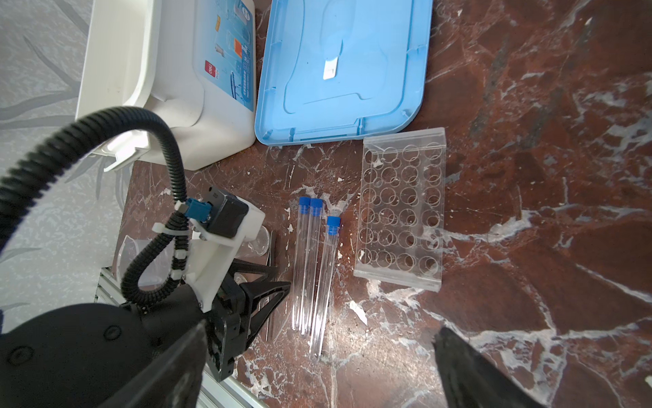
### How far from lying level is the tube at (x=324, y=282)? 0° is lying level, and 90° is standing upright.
1°

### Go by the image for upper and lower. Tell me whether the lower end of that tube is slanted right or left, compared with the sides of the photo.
left

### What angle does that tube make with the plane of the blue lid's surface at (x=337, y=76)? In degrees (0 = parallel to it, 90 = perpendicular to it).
1°

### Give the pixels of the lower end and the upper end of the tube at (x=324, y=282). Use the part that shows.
(x=313, y=360) and (x=334, y=216)

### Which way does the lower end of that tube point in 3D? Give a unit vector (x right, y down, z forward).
x=-0.16, y=0.98, z=-0.08

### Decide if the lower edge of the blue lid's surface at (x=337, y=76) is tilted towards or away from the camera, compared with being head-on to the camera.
towards the camera

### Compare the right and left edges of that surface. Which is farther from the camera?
the left edge

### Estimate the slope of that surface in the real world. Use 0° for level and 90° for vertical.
0°

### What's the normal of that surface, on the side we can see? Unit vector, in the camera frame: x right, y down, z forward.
x=-0.49, y=-0.13, z=-0.86

